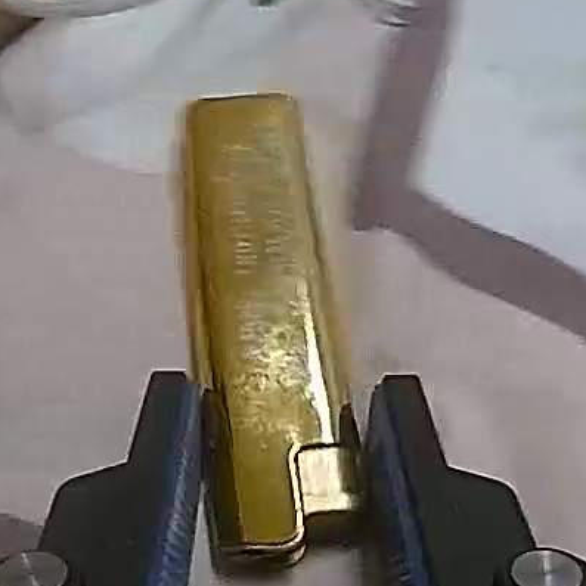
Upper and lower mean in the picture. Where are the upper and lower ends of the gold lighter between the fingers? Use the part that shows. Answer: <232, 96> and <294, 563>
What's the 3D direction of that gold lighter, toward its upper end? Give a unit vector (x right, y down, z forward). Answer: [-0.13, -0.86, 0.49]
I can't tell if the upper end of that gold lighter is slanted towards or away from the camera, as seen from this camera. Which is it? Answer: Away from the camera
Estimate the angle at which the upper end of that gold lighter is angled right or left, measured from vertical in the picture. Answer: 7 degrees left
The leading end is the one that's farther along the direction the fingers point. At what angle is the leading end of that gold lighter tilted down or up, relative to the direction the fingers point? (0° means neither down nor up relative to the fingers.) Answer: 38 degrees up
